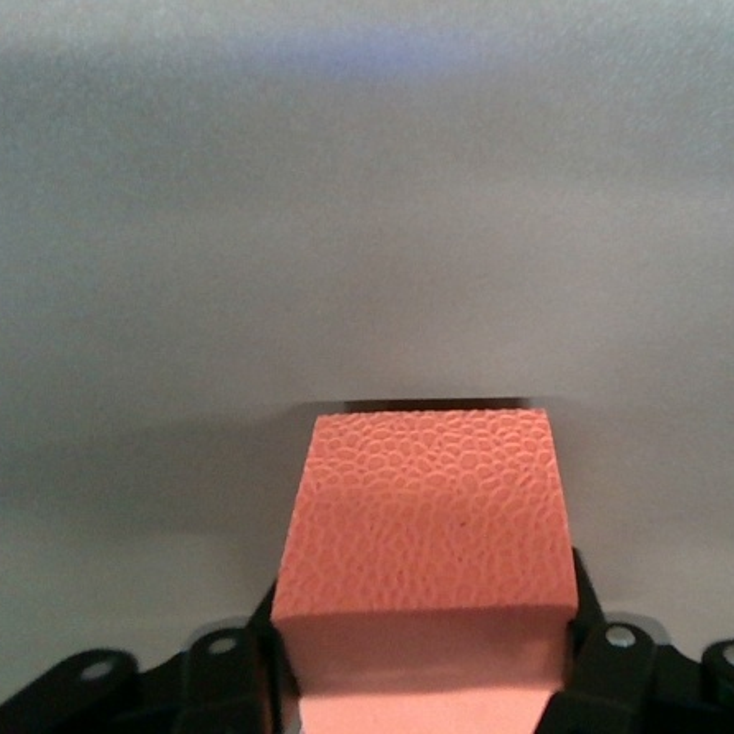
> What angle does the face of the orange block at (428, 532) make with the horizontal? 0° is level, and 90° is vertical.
78 degrees
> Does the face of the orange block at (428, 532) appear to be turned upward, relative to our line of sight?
yes
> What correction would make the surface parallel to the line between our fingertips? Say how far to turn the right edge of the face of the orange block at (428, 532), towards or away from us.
turn it towards us by 2 degrees
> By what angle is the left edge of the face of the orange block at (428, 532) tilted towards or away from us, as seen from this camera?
away by 2 degrees
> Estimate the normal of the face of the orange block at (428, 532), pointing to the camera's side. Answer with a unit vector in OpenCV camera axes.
[-0.08, -0.77, -0.63]
